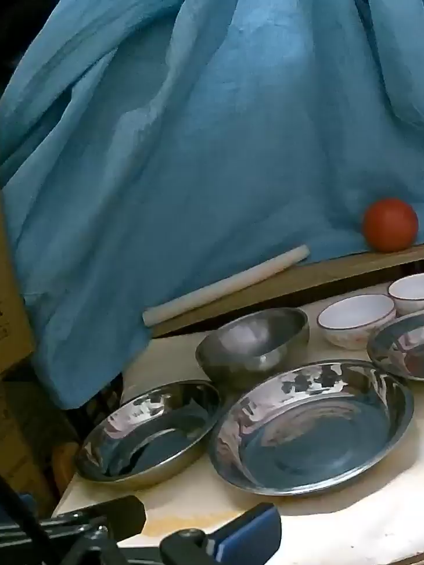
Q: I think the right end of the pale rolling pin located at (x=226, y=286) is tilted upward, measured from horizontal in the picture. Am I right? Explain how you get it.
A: Ends: right (x=310, y=253); left (x=144, y=323)
Result: Yep.
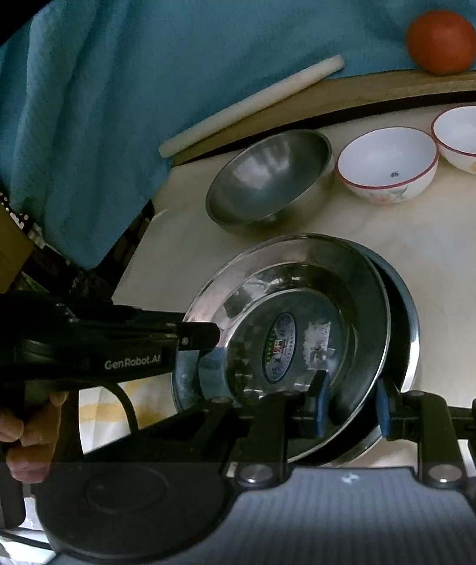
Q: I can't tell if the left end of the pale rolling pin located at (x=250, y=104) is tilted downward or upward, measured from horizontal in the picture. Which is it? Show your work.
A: Ends: left (x=161, y=156); right (x=345, y=64)
Result: Down.
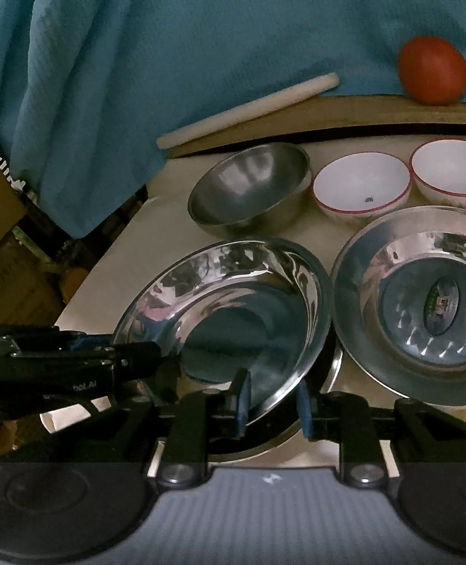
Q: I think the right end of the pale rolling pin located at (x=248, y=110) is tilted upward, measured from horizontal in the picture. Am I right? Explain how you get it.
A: Ends: right (x=340, y=82); left (x=159, y=148)
Result: Yep.
